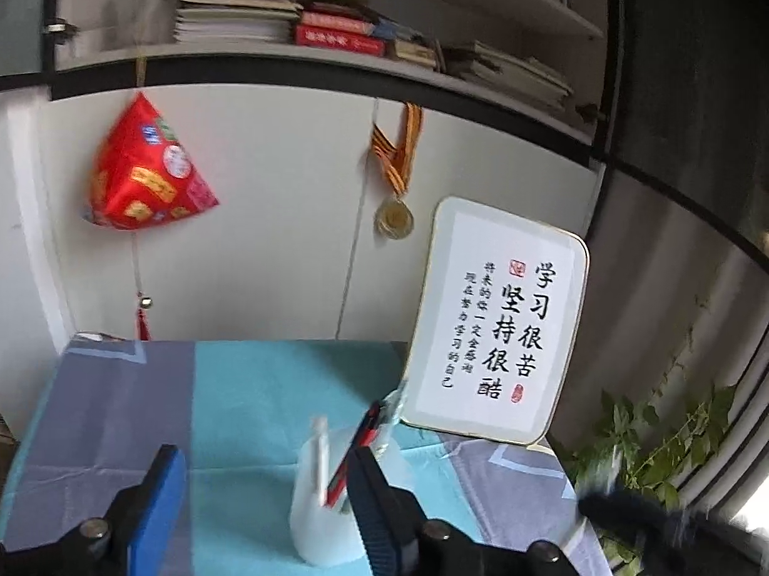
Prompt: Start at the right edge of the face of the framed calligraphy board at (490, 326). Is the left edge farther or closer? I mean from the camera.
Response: closer

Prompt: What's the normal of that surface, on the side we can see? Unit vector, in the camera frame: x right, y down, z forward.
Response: x=0.11, y=0.04, z=-0.99

